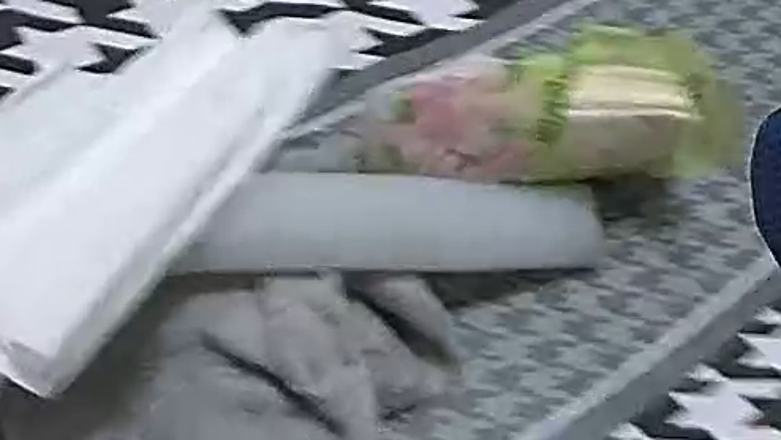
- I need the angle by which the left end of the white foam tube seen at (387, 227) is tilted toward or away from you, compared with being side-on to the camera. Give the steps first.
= Ends: left (172, 215); right (603, 226)
Axis, right to left (right, down, forward): x=-0.90, y=-0.03, z=-0.44
Result: 27 degrees toward me
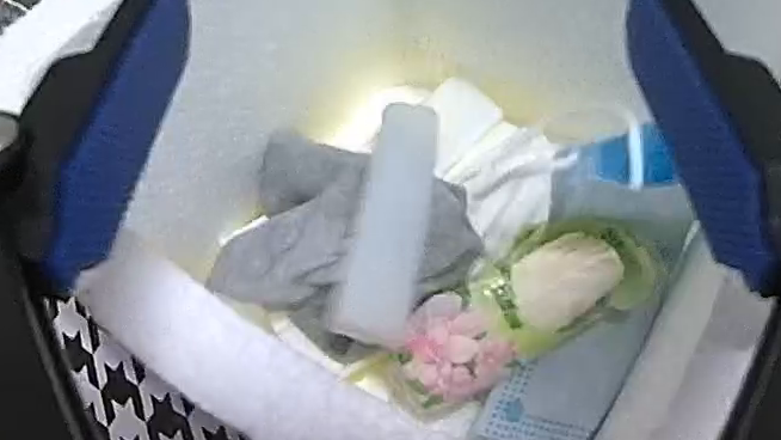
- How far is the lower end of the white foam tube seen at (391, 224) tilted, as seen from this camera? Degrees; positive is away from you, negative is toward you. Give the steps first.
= Ends: lower (365, 343); upper (416, 103)
Axis, upper to lower (right, down, forward): x=-0.17, y=0.83, z=-0.52
Result: -32
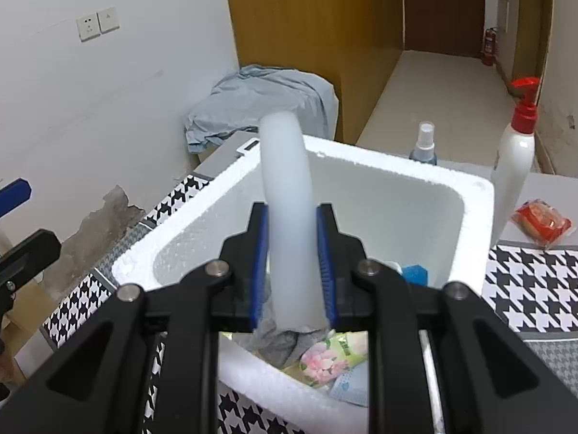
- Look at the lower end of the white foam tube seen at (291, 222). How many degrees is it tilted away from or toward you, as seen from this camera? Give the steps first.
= Ends: lower (300, 331); upper (282, 111)
Axis, upper to lower (right, down, forward): x=0.08, y=0.99, z=-0.11
Result: 6 degrees toward me
